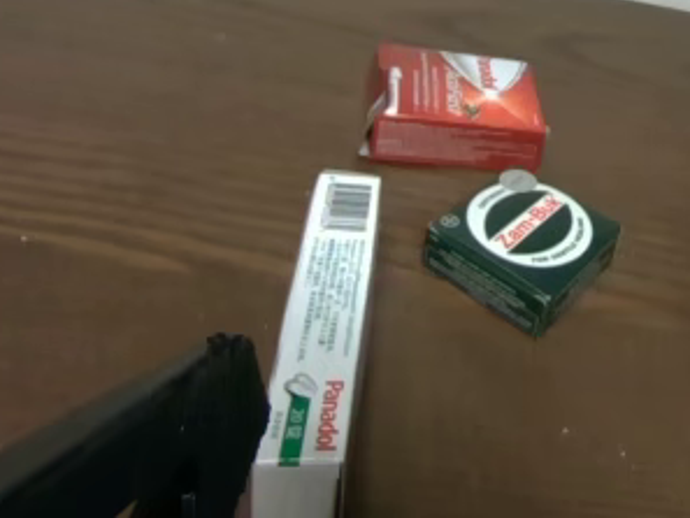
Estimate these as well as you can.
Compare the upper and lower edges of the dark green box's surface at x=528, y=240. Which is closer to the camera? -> lower
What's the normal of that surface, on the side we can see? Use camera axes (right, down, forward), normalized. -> [0.01, -0.66, -0.75]
